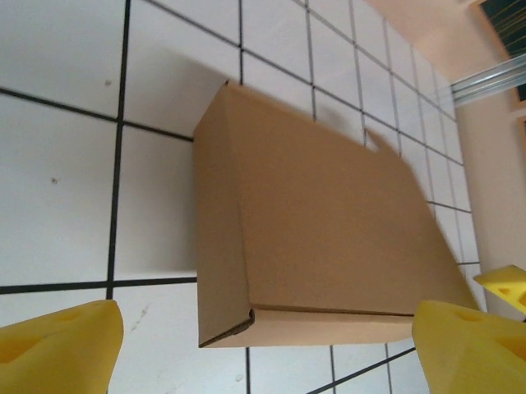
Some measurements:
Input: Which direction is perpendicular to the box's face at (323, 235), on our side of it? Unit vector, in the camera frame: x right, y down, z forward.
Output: (0.56, -0.50, -0.66)
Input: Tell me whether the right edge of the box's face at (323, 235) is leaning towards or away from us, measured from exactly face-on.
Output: away
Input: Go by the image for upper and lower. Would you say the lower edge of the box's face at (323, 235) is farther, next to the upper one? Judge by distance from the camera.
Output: nope
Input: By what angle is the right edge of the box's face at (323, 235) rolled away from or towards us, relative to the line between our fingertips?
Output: away by 34 deg
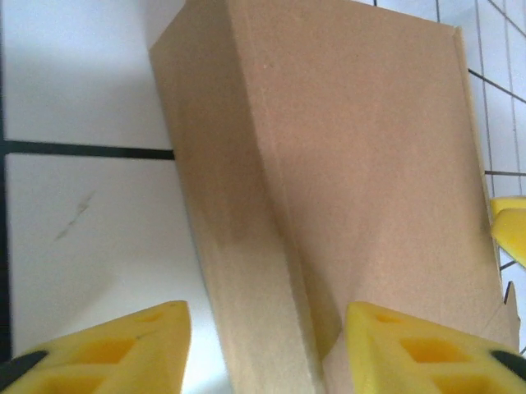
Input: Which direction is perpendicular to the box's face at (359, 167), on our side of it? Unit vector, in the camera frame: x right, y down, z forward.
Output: (0.60, -0.08, -0.79)
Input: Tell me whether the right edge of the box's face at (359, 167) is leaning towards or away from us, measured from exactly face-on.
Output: away
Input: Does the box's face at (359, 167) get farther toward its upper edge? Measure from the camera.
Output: yep
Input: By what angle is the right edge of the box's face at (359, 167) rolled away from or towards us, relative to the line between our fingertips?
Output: away by 37 deg
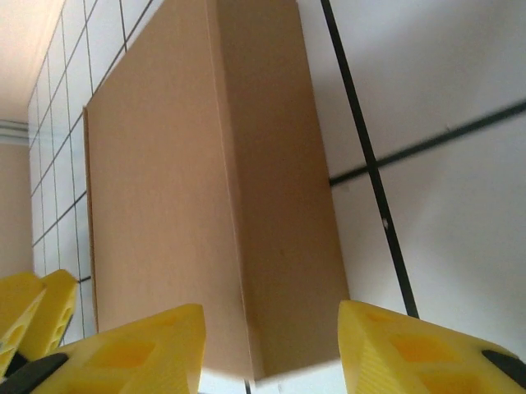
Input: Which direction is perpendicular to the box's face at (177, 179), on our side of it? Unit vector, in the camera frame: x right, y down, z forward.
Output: (-0.72, -0.02, -0.69)
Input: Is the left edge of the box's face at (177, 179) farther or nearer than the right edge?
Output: farther
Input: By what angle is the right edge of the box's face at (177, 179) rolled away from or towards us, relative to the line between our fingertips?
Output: towards by 45 deg
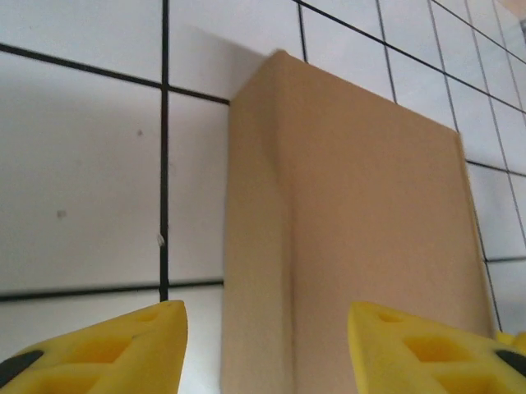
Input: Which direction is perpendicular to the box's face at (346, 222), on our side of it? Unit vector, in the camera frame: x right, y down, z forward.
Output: (0.53, -0.22, -0.82)
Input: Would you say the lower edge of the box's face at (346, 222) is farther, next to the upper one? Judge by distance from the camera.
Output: nope
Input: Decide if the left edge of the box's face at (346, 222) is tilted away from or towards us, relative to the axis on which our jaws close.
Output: towards
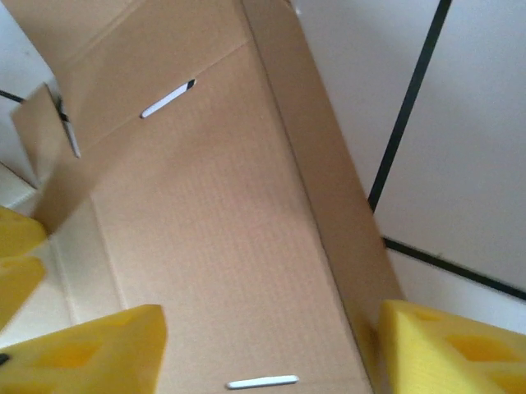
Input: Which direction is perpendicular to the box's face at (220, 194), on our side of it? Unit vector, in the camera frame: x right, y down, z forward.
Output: (-0.43, 0.04, -0.90)
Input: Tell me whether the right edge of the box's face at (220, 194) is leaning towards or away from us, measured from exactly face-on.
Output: towards
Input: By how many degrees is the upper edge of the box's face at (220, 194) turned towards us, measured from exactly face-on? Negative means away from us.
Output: 3
